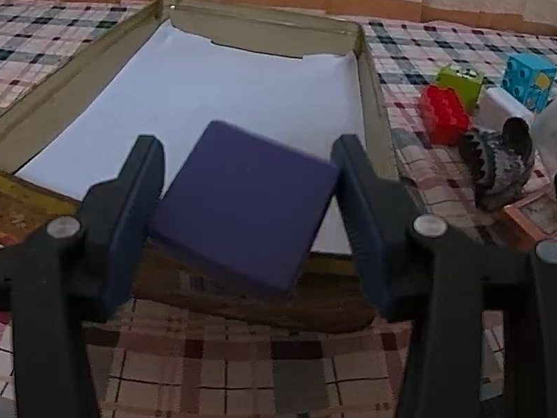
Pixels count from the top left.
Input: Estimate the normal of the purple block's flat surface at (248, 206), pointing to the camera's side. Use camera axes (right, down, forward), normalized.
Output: (0.04, -0.34, -0.94)
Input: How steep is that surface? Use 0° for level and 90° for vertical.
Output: 27 degrees
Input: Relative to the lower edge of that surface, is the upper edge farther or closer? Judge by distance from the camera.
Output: Farther
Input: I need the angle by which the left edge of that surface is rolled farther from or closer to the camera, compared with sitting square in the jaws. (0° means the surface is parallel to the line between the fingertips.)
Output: Farther by 3 degrees
